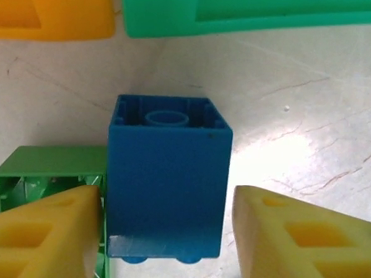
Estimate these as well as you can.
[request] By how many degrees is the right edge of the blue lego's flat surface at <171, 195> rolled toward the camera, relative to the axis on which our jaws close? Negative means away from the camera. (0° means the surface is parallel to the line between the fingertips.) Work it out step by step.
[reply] Normal (right, down, forward): (0.10, 0.29, -0.95)
Line between the fingertips: (1.00, -0.01, 0.06)
Result: -2
